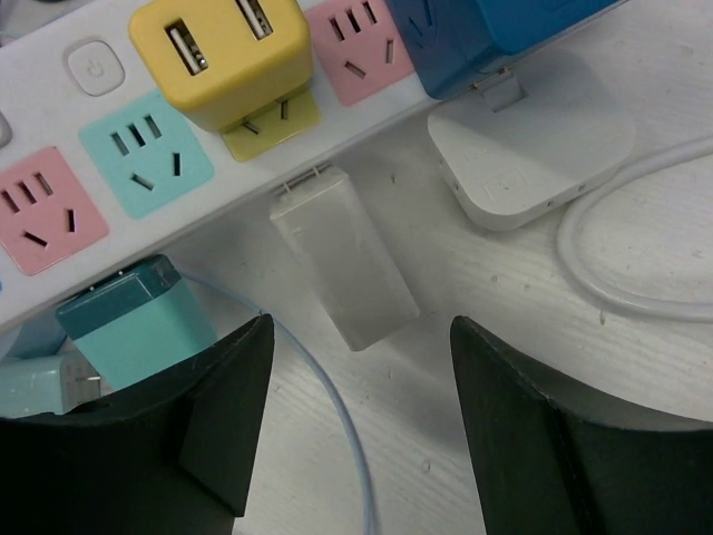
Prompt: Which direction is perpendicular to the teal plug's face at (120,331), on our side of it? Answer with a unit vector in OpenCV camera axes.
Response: x=0.08, y=0.24, z=-0.97

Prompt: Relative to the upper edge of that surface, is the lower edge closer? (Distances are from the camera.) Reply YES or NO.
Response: NO

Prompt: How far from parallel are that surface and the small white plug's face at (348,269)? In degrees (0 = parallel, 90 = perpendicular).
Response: 6°

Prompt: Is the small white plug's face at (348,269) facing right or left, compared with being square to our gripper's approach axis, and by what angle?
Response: right by 5°

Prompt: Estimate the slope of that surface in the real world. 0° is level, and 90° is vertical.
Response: 35°

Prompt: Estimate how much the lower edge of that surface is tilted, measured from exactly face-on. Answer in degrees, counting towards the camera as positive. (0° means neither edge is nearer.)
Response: -20

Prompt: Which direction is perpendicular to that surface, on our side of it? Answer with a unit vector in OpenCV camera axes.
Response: x=0.05, y=0.33, z=-0.94

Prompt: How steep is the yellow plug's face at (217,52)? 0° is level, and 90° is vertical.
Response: 30°

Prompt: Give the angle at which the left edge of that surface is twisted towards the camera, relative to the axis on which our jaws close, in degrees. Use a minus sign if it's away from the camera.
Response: 5

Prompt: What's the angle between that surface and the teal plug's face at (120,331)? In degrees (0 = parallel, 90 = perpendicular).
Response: 2°

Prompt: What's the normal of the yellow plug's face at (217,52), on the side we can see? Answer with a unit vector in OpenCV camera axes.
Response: x=0.07, y=0.20, z=-0.98

